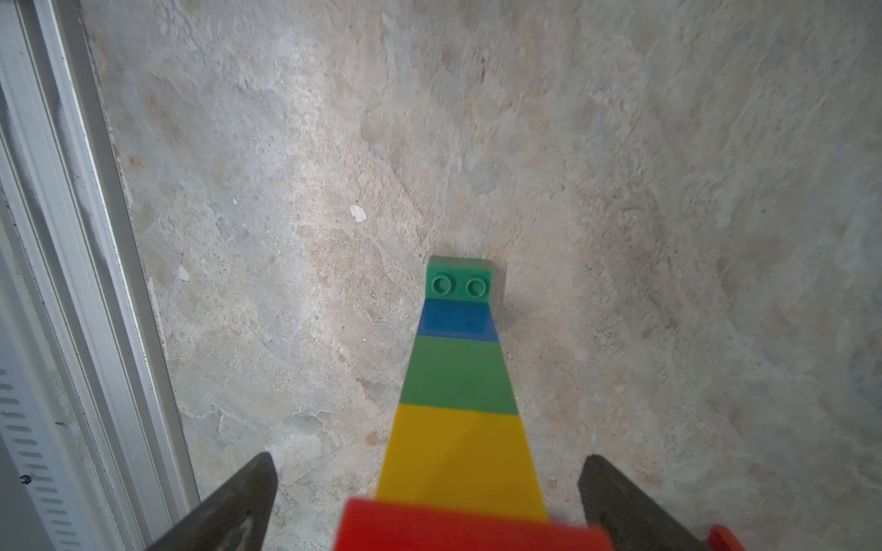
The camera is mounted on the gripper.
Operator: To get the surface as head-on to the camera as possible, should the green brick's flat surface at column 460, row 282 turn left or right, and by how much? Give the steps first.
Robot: Normal (right, down, forward): x=0.00, y=0.05, z=-1.00
Result: turn it left by 3 degrees
